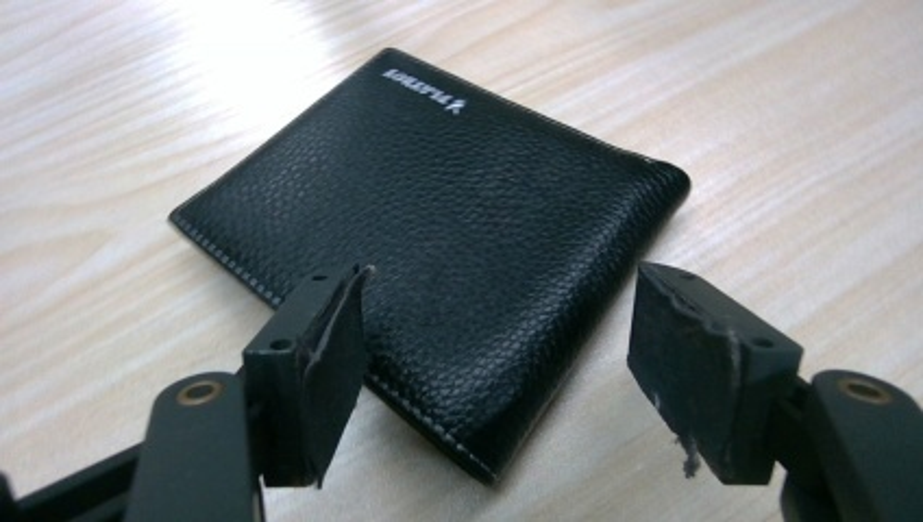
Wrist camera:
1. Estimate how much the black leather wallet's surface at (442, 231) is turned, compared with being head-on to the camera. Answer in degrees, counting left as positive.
8
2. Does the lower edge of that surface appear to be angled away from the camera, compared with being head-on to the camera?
no
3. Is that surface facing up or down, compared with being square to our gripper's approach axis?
up
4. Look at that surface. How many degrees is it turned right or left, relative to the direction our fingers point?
left by 7°
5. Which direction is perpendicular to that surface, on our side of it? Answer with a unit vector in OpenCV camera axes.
[-0.09, -0.44, -0.89]
